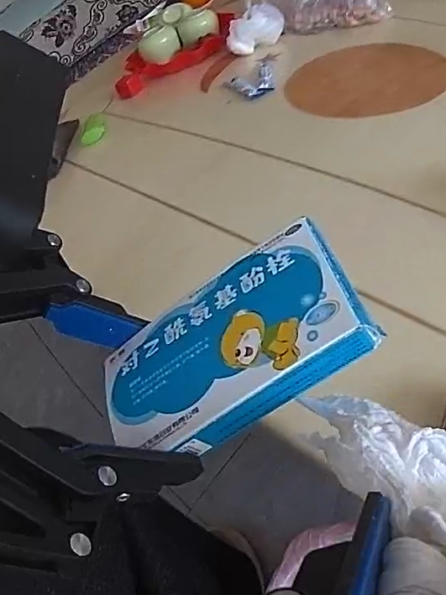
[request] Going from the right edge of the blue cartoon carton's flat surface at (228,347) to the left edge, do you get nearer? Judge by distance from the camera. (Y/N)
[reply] N
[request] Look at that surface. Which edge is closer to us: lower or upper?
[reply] lower
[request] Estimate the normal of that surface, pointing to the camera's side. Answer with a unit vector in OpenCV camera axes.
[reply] x=-0.52, y=-0.48, z=-0.70
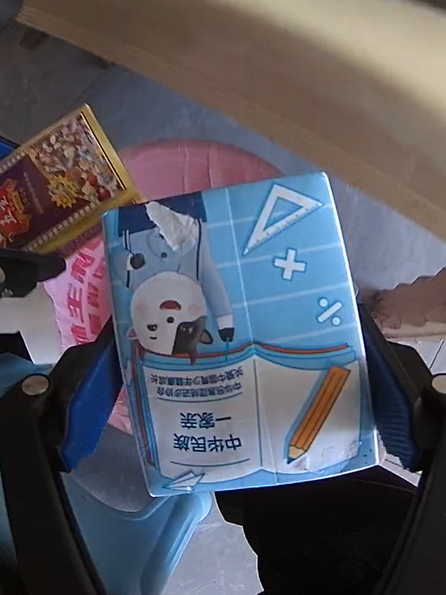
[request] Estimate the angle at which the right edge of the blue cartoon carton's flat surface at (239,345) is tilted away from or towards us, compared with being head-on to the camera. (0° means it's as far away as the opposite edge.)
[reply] 3 deg towards
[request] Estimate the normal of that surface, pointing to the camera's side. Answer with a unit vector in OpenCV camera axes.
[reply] x=-0.09, y=-0.02, z=-1.00
